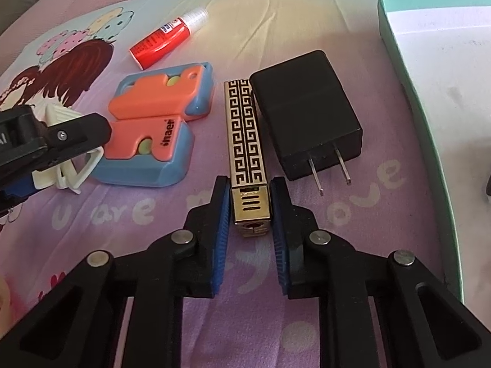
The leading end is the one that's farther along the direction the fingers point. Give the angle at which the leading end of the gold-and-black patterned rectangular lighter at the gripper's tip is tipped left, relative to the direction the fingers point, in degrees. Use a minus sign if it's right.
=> 8
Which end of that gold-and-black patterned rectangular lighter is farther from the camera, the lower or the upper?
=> upper
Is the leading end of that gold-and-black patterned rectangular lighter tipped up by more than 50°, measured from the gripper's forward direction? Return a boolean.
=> false
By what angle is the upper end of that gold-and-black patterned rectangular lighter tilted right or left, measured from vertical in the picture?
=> left by 7°
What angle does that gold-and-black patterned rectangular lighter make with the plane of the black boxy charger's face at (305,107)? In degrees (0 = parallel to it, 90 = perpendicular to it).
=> 4°
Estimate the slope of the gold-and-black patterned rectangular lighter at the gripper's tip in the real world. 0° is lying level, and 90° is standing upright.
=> 2°
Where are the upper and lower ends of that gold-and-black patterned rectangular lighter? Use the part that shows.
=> (236,80) and (255,235)
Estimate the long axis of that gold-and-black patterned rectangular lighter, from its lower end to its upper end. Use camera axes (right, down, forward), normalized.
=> (-0.11, -0.90, 0.42)
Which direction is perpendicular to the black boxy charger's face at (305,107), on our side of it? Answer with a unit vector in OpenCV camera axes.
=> (-0.30, -0.30, -0.90)
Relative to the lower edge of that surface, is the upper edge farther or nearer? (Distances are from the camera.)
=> farther
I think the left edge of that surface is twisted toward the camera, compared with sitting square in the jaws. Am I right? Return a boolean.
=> false
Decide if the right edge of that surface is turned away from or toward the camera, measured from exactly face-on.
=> toward
